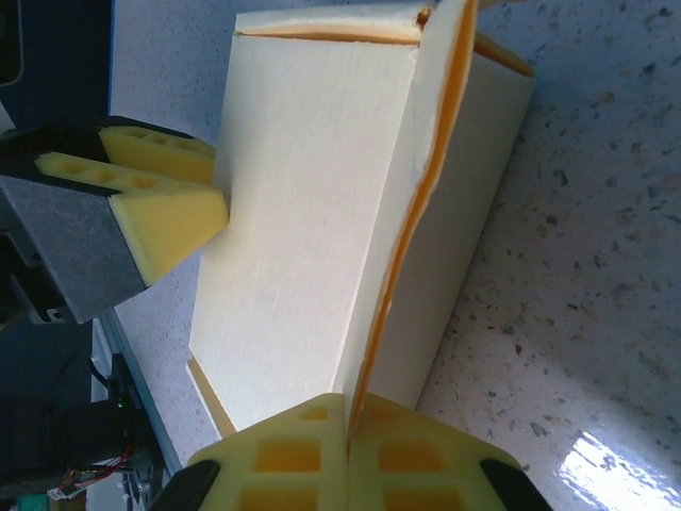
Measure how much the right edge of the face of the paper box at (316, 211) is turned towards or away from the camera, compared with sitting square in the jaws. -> towards by 51°
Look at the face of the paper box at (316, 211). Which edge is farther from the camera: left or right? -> left
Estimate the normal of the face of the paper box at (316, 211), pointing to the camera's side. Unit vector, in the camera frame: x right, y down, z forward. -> (-0.78, 0.03, -0.62)
